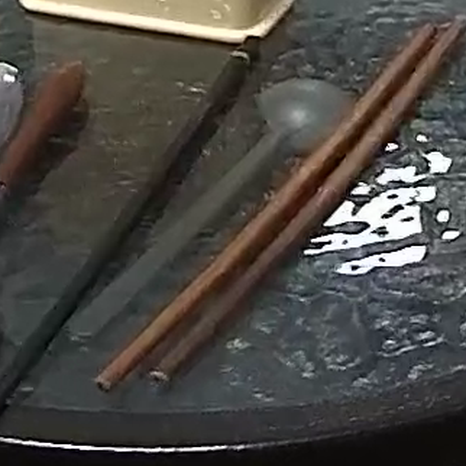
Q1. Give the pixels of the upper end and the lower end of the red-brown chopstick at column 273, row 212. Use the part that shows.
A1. column 435, row 25 and column 101, row 387

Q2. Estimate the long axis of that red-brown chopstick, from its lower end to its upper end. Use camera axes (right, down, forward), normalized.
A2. x=0.51, y=-0.54, z=0.67

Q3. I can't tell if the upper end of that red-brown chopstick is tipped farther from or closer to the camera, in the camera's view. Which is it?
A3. Farther.

